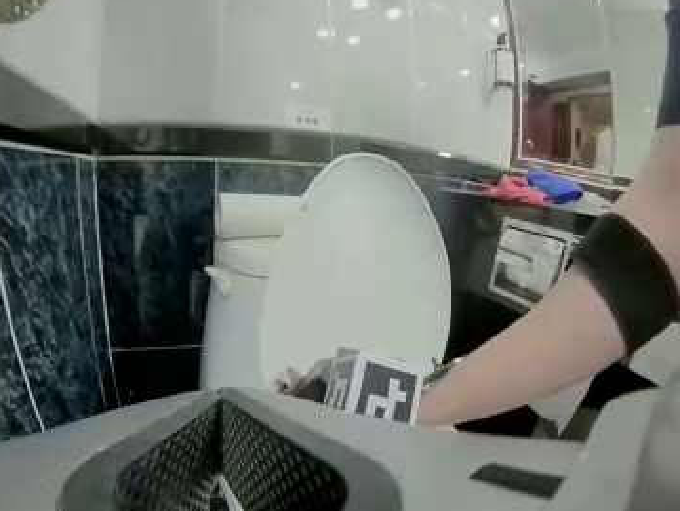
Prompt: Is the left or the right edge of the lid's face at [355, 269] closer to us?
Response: the left edge

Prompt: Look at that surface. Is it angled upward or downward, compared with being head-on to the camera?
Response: downward

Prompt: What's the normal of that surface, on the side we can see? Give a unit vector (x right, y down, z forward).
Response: [0.54, 0.18, -0.82]

